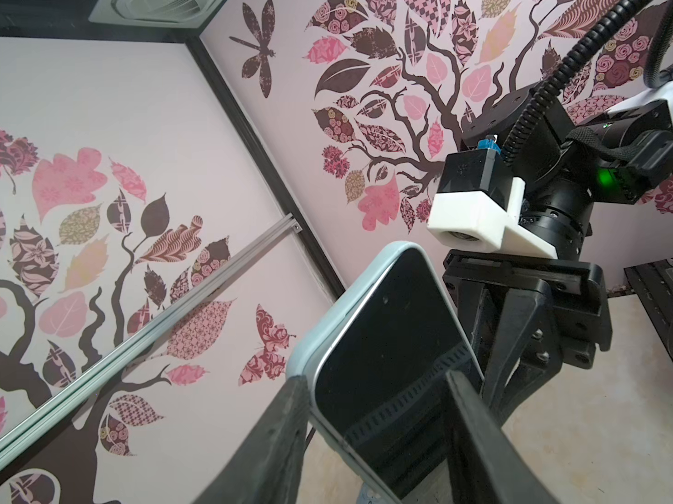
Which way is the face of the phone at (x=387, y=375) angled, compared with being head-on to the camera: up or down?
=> down
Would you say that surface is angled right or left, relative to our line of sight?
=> right
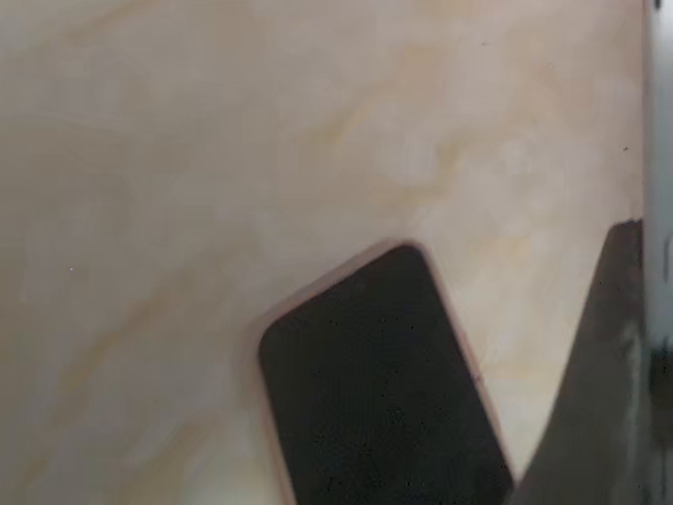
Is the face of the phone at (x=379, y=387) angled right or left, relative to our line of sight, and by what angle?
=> 7° left
